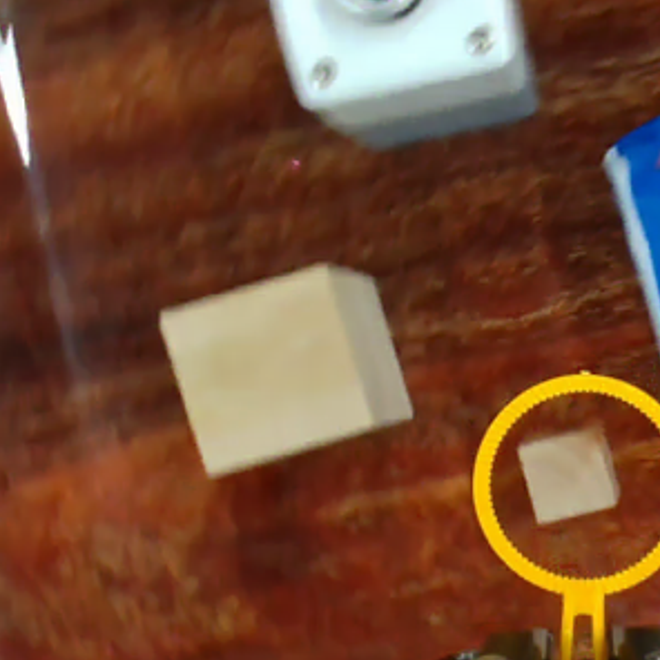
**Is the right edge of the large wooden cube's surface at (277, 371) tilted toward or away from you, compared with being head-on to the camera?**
toward me

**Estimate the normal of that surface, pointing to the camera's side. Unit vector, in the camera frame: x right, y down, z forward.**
[-0.29, -0.02, -0.96]

